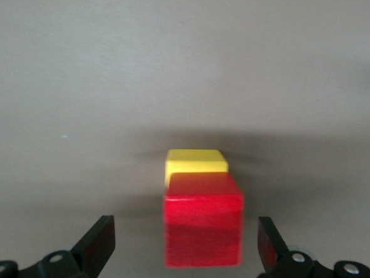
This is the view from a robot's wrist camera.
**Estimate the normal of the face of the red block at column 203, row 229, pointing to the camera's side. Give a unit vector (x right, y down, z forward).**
x=0.00, y=0.18, z=-0.98

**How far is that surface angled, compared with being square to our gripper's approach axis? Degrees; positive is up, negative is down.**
-3

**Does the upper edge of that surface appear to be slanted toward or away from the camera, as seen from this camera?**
toward the camera

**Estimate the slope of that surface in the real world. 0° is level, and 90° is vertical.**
0 degrees

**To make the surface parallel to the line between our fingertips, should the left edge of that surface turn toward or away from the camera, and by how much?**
turn it away from the camera by 4 degrees

